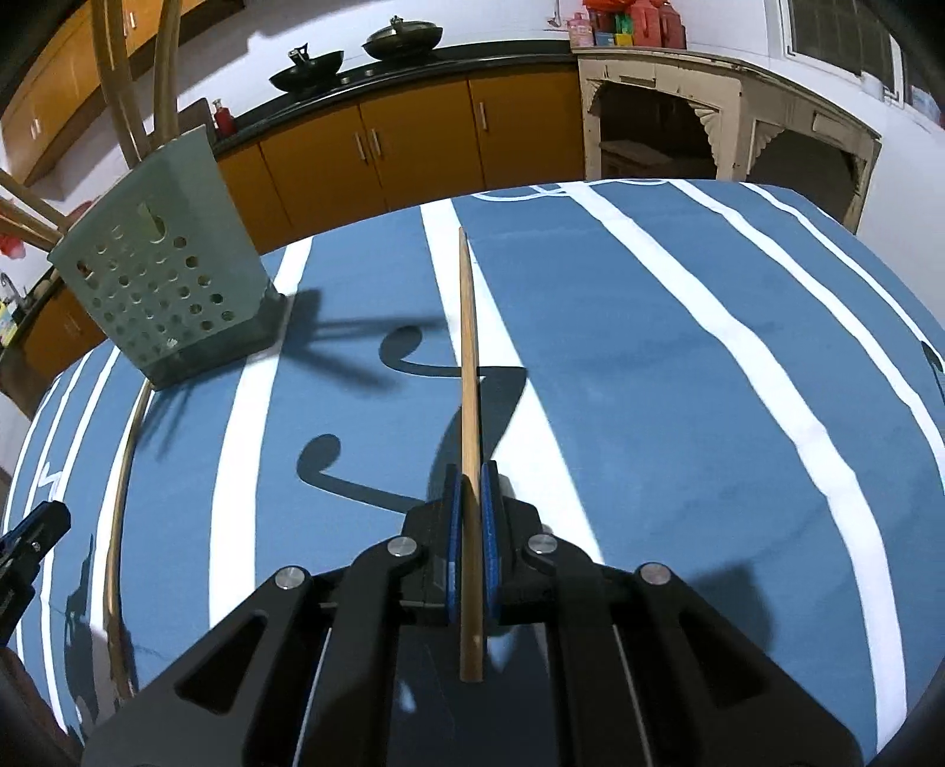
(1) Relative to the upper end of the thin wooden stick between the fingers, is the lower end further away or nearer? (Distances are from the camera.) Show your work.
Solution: Ends: lower (476, 681); upper (466, 227)
Axis, upper to lower (right, down, forward): (0.02, 0.77, -0.64)
Result: Nearer.
